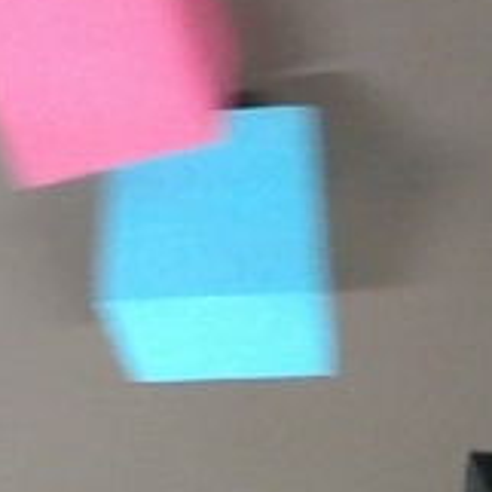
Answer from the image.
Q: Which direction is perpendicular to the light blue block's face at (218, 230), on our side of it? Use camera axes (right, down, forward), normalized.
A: x=-0.14, y=-0.47, z=-0.87
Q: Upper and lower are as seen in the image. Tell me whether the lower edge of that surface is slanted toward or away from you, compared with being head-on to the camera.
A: Toward.
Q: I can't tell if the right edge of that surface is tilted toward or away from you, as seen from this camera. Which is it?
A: Toward.
